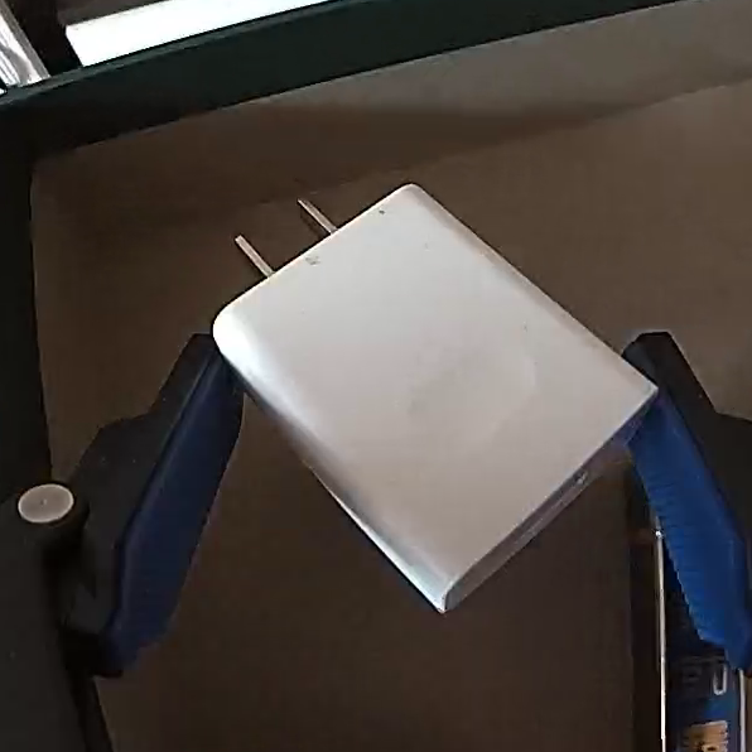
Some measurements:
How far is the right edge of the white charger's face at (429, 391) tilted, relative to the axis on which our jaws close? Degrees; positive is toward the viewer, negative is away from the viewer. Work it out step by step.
Normal (right, down, forward): x=-0.06, y=-0.39, z=-0.92
Line between the fingertips: x=1.00, y=0.01, z=-0.05
Result: 1

